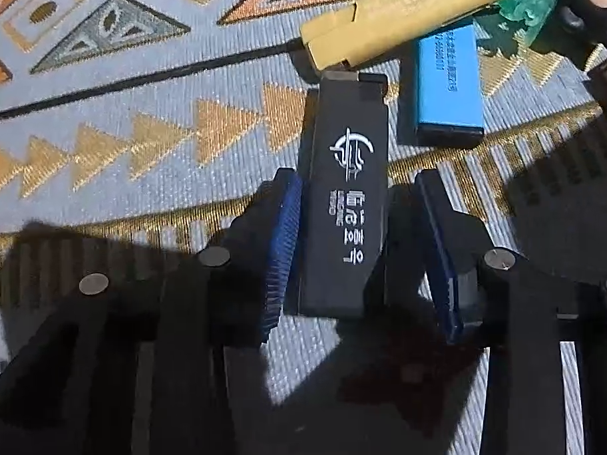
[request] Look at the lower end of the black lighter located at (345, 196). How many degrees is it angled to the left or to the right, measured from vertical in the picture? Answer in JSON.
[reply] {"direction": "left", "degrees": 6}
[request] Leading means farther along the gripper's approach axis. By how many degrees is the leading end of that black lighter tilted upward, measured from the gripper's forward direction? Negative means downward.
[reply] 43
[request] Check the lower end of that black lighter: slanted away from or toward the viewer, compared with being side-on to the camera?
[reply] toward
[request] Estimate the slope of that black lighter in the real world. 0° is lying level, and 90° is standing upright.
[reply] 4 deg
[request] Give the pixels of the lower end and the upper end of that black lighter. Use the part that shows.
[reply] (332, 319) and (358, 71)
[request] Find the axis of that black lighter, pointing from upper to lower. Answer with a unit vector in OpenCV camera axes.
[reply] x=-0.13, y=0.98, z=-0.17
